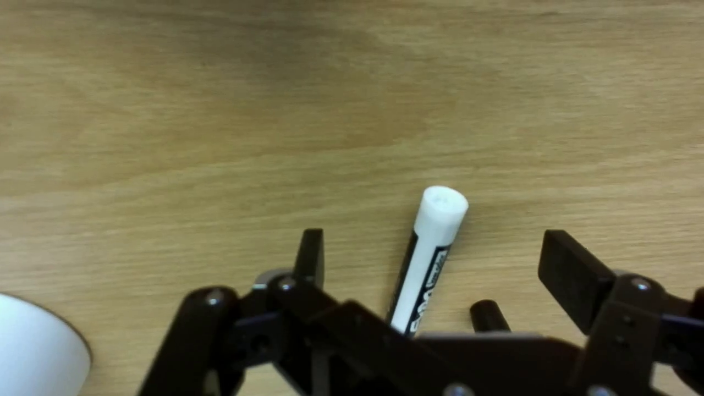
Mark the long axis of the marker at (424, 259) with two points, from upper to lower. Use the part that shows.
(449, 187) and (398, 332)
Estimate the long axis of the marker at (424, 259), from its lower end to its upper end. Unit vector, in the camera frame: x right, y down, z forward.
(0.18, -0.84, -0.51)
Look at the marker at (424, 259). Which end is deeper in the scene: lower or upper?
Lower.
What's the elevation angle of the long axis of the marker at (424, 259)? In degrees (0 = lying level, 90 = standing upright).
2°.
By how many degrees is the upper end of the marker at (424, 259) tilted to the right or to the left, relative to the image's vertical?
Right by 19°.
